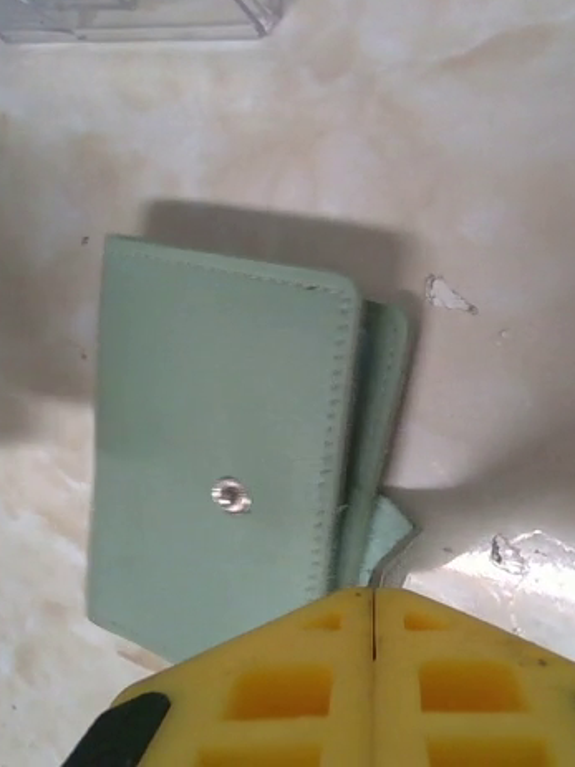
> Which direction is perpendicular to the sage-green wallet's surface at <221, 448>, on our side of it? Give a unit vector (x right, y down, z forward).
[-0.59, 0.15, -0.79]
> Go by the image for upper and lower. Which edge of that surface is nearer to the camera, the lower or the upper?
Upper
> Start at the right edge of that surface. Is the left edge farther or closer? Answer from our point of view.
Farther
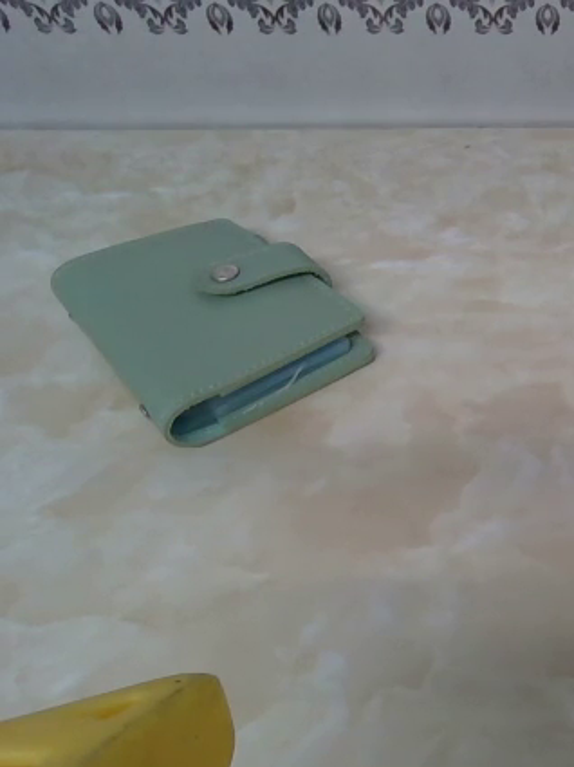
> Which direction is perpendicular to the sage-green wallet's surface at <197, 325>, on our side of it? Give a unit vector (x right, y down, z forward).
[-0.25, -0.73, -0.64]
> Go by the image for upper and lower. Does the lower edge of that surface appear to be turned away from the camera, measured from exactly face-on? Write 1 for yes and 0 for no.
0
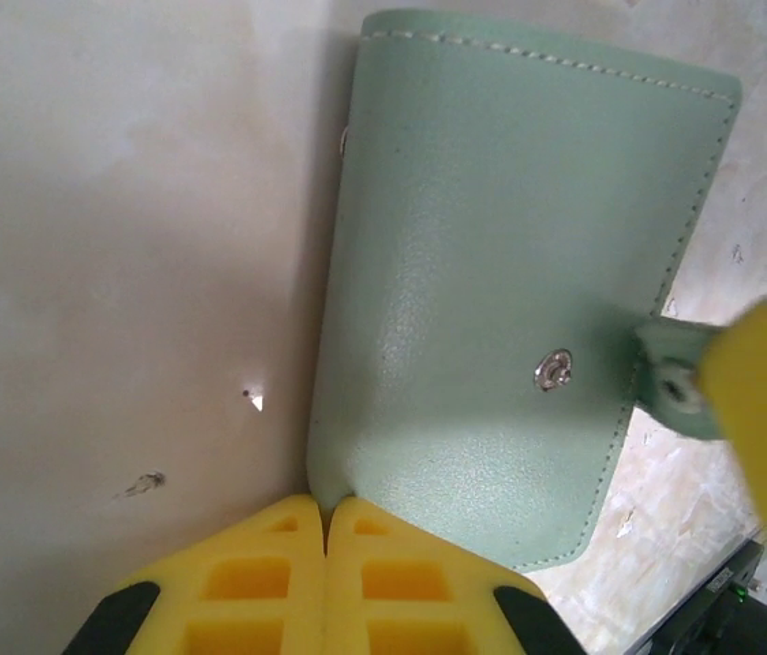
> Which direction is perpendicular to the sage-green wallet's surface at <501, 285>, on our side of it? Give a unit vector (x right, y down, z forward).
[0.47, 0.38, -0.80]
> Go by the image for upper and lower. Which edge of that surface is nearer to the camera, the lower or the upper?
Upper
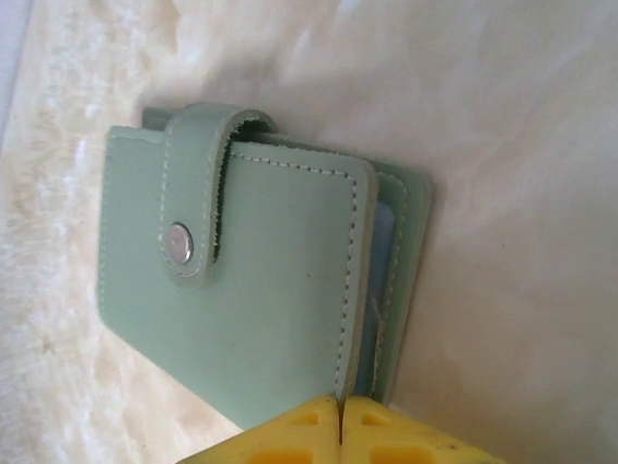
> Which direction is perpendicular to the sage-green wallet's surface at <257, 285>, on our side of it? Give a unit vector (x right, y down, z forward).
[-0.66, 0.11, -0.74]
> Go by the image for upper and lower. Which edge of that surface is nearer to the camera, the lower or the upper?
Upper
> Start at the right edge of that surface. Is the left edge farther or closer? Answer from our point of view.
Farther
